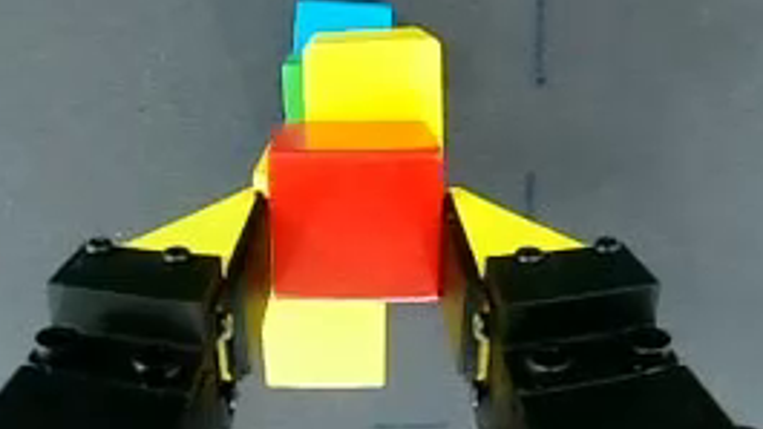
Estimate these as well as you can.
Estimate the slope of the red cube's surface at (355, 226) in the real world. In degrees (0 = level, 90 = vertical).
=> 2 degrees.
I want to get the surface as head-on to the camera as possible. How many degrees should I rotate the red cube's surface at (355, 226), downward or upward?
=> Turn it 22 degrees up.
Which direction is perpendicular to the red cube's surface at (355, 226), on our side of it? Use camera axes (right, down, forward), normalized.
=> x=0.02, y=0.36, z=-0.93
